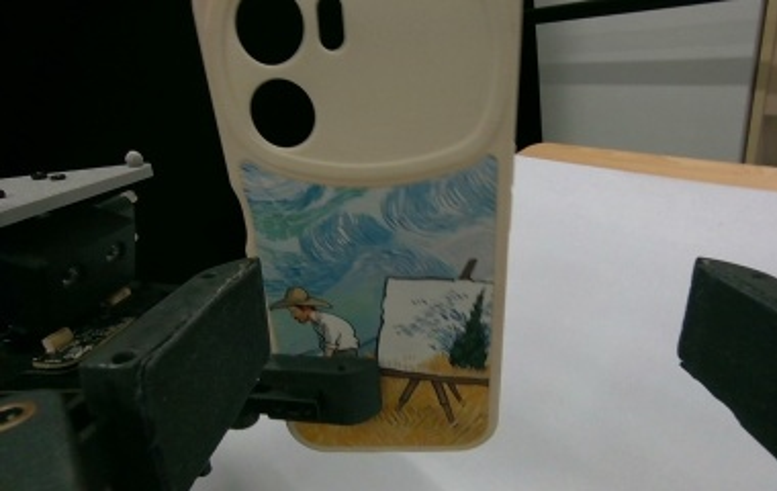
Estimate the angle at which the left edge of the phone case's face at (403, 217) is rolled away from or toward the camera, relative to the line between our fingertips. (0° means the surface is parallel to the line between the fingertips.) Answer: 3° away
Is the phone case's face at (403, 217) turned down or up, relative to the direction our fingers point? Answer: Down
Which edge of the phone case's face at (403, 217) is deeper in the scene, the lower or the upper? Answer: Lower
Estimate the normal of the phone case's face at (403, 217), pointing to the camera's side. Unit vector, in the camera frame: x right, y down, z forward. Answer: (-0.13, 0.44, -0.89)
